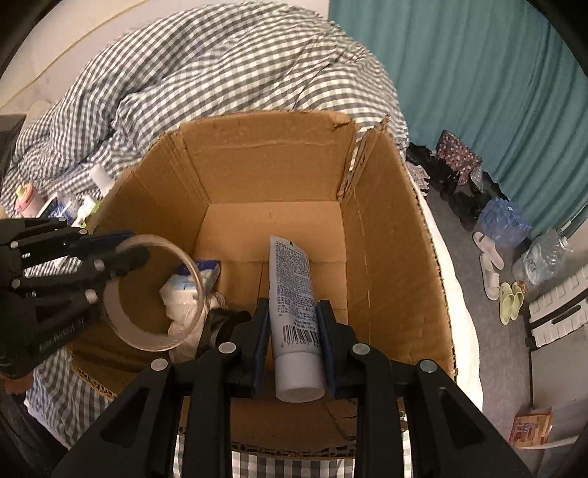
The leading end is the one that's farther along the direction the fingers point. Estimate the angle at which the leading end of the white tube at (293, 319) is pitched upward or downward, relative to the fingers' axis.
20° up.

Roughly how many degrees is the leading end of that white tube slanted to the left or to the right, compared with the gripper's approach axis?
4° left.

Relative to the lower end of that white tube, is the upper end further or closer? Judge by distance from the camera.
Further.

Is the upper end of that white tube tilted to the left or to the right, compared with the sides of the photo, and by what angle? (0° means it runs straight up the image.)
5° left.

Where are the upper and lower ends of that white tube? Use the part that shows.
(285, 234) and (301, 402)

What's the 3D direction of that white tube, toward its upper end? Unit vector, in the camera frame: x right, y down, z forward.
x=-0.07, y=-0.55, z=0.83

